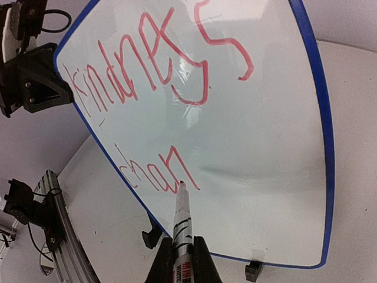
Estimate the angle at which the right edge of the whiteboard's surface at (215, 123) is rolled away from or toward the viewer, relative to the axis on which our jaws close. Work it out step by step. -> Normal (right, down, forward): [-0.45, 0.56, -0.69]
Line between the fingertips: [1.00, -0.01, 0.02]
Result: Toward the viewer by 28°.
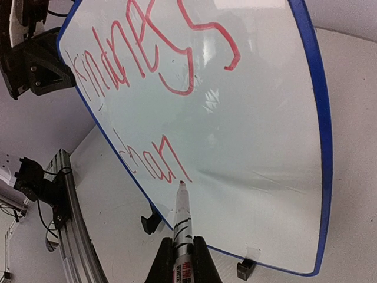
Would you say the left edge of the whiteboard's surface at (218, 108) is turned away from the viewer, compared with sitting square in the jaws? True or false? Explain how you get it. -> Normal (right, down, forward): [-0.55, 0.58, -0.60]
Line between the fingertips: [1.00, -0.01, 0.02]
Result: True.
